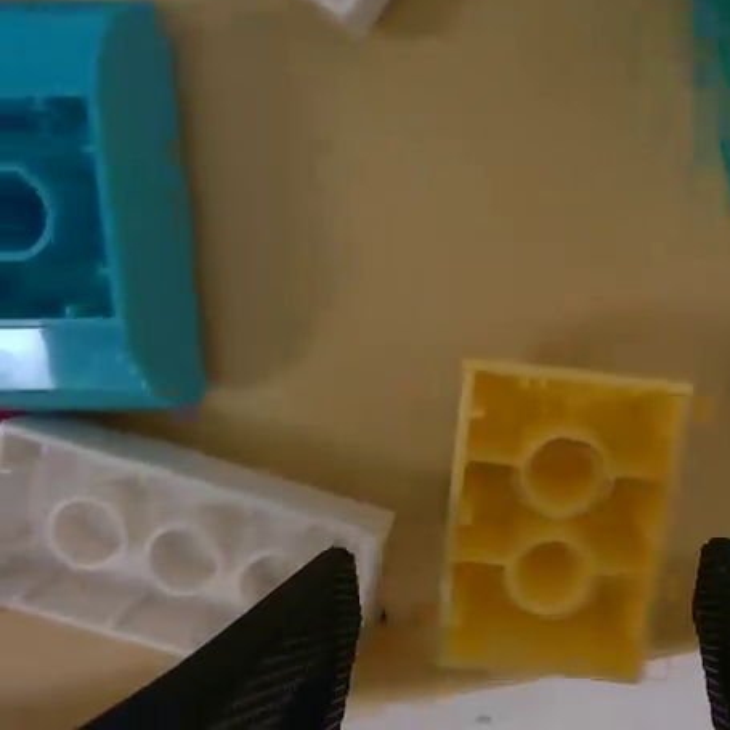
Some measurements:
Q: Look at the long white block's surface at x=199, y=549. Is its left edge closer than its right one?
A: no
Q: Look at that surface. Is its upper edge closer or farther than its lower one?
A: closer
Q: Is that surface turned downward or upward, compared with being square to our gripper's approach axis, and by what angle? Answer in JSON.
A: {"direction": "up", "degrees": 16}
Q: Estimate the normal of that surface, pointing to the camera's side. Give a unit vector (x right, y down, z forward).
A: (-0.25, 0.20, -0.95)
